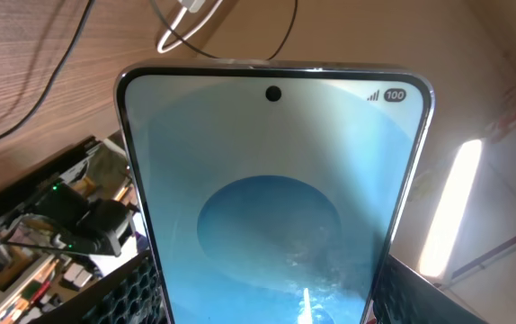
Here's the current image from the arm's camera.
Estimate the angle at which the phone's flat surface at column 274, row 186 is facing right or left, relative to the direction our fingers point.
Left by 1°

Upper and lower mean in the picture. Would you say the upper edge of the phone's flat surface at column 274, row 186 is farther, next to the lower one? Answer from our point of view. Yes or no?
No

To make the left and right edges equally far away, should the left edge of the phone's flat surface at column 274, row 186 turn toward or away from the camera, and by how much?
0°

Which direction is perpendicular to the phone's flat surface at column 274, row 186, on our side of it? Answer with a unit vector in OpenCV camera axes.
[-0.05, 0.42, -0.91]

